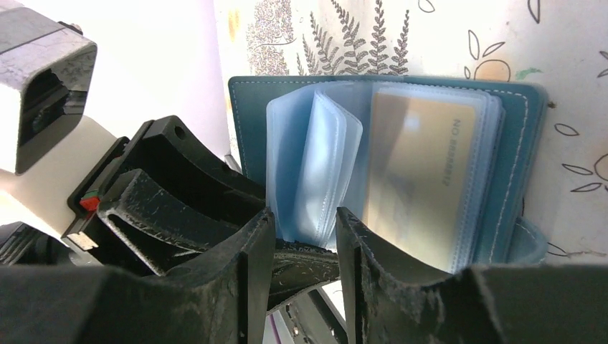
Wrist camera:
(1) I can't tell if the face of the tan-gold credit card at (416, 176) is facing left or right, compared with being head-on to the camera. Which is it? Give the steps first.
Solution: Normal (right, down, forward): [-0.88, 0.18, -0.44]
Result: Left
